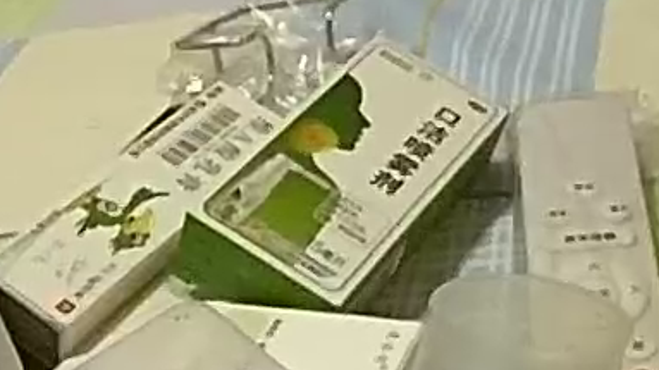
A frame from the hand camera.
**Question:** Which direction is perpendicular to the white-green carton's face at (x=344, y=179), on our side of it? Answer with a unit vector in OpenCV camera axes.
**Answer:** (0.19, -0.69, -0.70)

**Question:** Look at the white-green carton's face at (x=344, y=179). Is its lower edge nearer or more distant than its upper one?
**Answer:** Nearer

